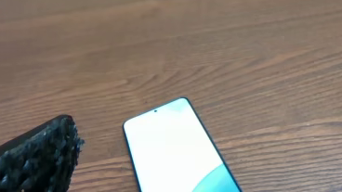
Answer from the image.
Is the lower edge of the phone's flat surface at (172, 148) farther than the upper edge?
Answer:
No.
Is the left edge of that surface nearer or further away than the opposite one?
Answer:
Further away.
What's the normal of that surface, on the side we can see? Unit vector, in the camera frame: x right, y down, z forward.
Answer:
(-0.22, -0.73, -0.65)
